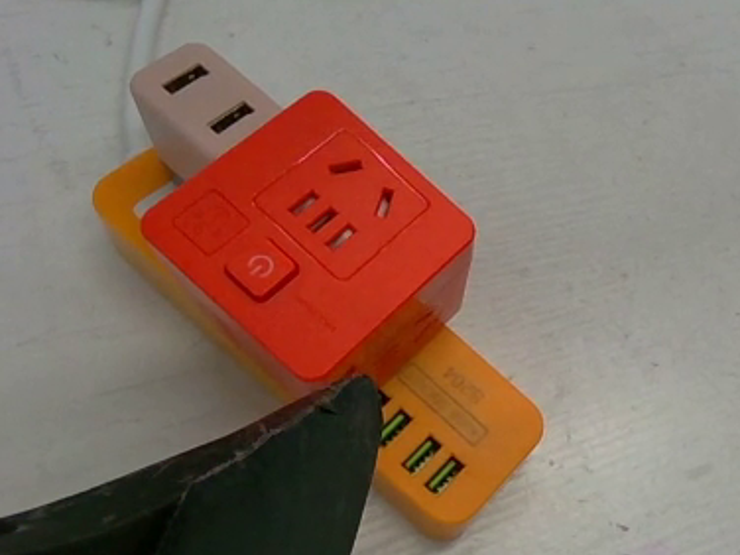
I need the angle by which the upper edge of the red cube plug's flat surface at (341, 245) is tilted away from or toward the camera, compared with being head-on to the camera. away by 23°
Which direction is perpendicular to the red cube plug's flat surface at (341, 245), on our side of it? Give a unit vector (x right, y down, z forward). [-0.03, -0.35, -0.93]
